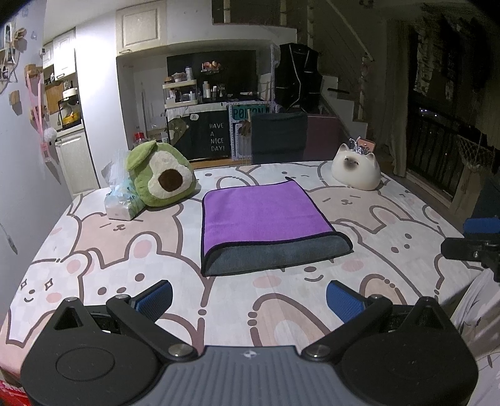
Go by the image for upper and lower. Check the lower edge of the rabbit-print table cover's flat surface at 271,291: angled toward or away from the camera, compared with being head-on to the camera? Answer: toward the camera
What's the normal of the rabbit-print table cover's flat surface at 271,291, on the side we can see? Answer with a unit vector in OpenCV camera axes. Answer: (-0.02, -0.86, -0.51)
